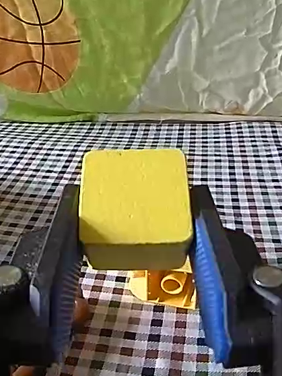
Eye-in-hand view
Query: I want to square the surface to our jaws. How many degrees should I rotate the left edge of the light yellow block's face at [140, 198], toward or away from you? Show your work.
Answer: Normal (right, down, forward): [0.00, -0.40, -0.92]
Line between the fingertips: [1.00, 0.00, 0.02]
Result: Turn it 1° toward me
